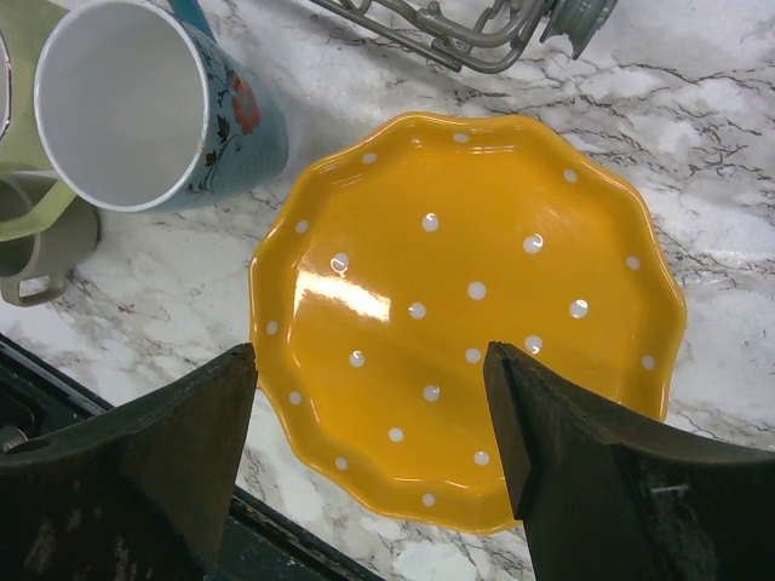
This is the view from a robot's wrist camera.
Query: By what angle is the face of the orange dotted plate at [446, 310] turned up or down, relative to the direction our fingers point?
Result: 39 degrees up.
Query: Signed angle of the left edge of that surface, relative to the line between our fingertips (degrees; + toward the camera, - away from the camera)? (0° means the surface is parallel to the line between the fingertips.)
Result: -13
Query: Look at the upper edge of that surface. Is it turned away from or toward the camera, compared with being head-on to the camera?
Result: Toward the camera.
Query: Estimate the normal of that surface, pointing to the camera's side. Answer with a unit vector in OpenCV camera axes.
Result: (-0.24, 0.18, -0.95)
